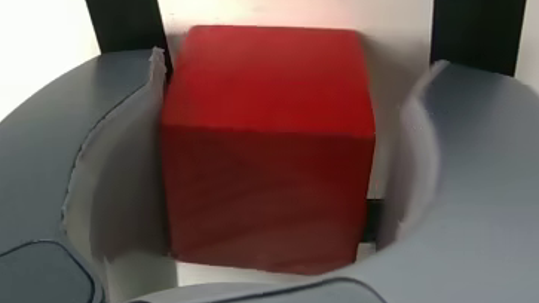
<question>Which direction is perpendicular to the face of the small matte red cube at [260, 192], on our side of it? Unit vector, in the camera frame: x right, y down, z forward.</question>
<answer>x=-0.05, y=0.54, z=-0.84</answer>
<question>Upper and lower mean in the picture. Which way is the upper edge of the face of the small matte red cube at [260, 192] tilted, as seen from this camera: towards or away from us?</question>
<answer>Towards</answer>
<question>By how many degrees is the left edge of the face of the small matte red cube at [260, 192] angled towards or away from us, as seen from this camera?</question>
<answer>5 degrees away</answer>
